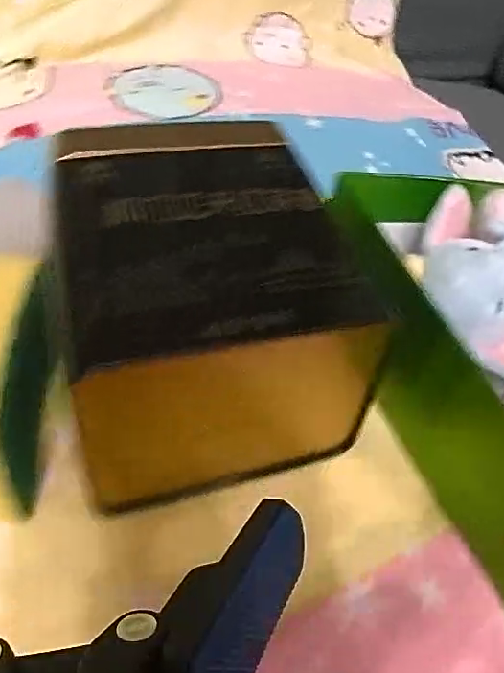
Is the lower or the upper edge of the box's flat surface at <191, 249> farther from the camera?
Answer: Upper.
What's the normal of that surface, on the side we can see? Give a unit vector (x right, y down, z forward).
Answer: [0.12, -0.66, -0.74]
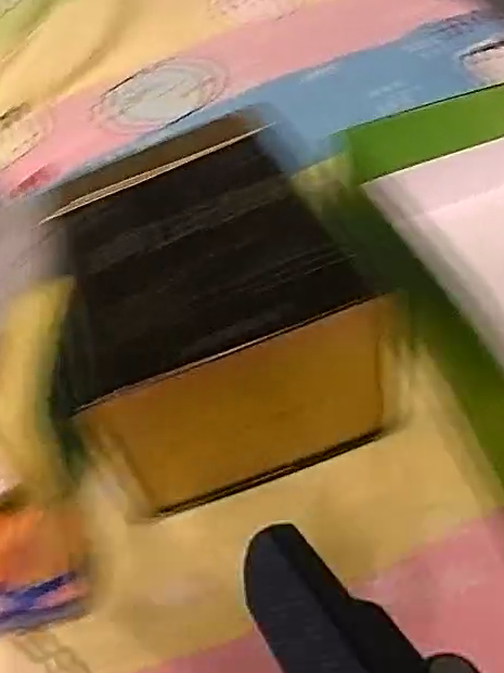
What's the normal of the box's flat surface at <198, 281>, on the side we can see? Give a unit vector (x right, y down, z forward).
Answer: [-0.17, -0.63, -0.76]
